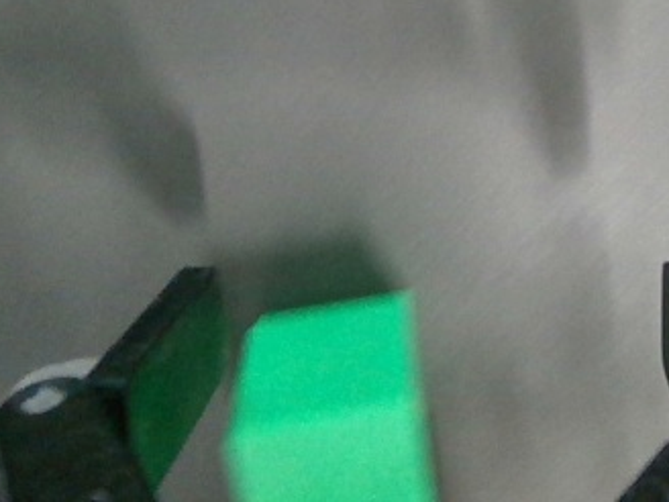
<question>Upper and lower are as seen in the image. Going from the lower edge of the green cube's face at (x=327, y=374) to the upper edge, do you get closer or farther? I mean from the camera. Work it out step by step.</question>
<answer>Normal (right, down, forward): [-0.13, -0.88, -0.46]
Result: Farther</answer>
